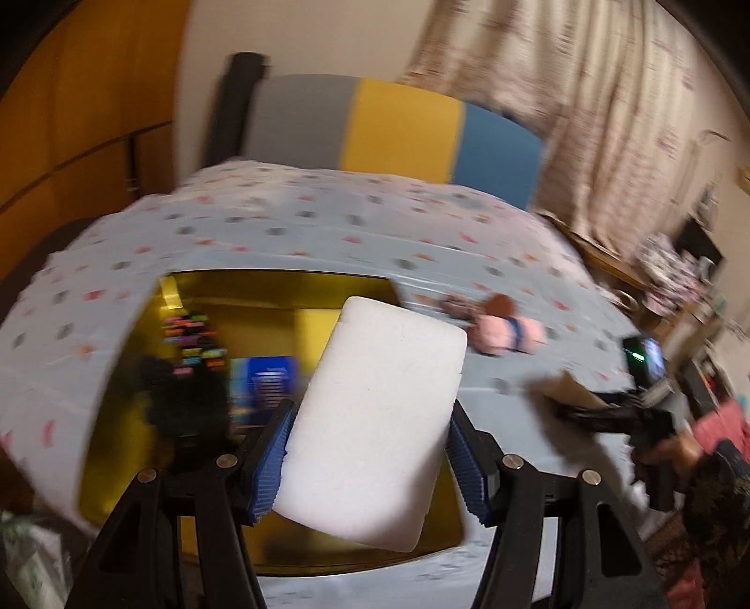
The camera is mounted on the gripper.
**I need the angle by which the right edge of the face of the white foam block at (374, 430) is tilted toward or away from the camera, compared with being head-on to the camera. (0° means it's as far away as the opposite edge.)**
away by 5 deg

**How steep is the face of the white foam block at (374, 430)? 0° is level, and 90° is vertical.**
19 deg

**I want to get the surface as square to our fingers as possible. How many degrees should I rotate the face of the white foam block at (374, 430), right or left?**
turn it left by 4 deg

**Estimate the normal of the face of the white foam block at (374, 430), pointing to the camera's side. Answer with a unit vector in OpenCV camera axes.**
x=0.08, y=-0.54, z=-0.84

